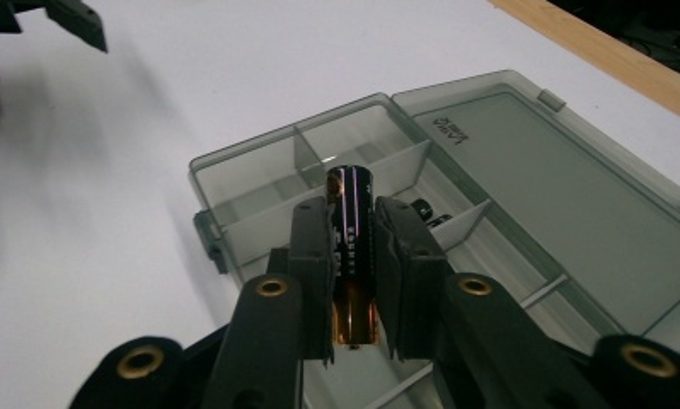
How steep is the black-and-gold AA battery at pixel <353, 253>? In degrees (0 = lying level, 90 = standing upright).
14°

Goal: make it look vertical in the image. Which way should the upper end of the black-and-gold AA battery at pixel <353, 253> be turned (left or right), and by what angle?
turn it 4° right

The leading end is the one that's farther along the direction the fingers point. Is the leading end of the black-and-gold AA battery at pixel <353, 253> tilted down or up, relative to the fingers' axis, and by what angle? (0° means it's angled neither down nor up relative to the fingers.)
51° up

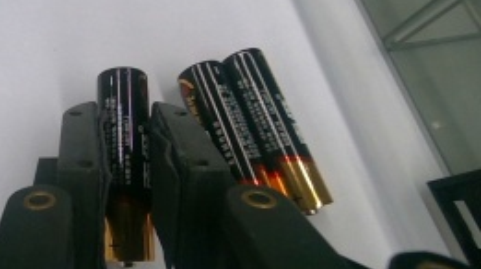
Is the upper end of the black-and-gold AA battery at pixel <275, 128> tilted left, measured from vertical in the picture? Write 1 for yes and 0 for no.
1

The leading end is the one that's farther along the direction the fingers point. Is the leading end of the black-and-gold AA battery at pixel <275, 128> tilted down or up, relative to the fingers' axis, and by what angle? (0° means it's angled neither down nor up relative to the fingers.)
48° up

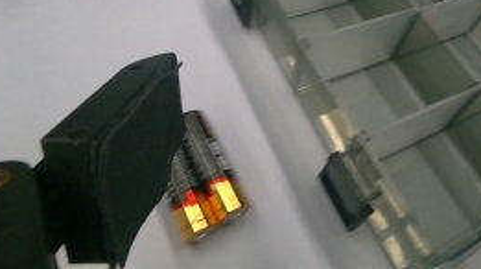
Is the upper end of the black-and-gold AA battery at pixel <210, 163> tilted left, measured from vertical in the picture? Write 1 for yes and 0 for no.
1

